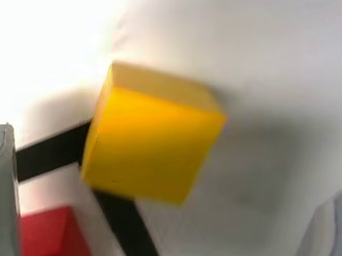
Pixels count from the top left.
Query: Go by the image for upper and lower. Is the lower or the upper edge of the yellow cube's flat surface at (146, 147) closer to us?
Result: Upper
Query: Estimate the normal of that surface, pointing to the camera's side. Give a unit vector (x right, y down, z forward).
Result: x=0.13, y=0.41, z=-0.90
